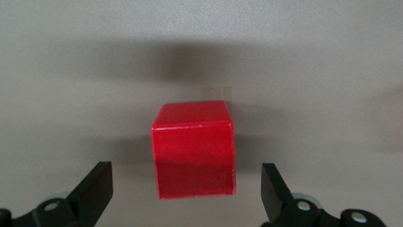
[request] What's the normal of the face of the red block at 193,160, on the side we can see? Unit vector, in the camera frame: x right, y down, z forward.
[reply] (0.02, 0.30, -0.95)
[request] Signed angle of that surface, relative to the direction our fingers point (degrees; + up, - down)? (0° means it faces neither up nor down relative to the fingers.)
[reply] -3
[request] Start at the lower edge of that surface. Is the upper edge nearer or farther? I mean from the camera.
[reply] nearer
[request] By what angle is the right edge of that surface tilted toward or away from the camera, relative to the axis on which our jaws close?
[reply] 2 deg away from the camera
